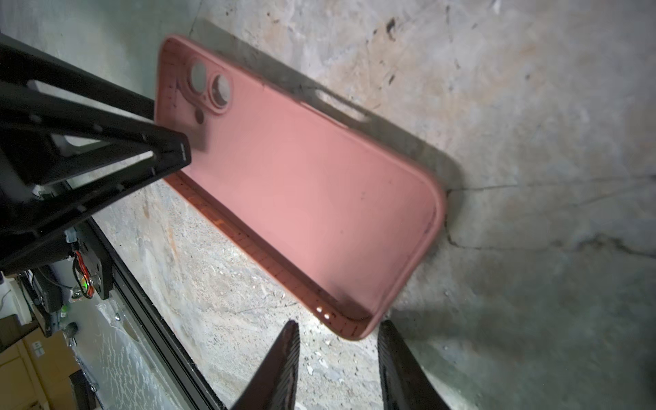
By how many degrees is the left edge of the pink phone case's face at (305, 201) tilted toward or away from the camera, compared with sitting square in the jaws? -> Away from the camera by 30°
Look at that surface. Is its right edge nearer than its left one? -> Yes
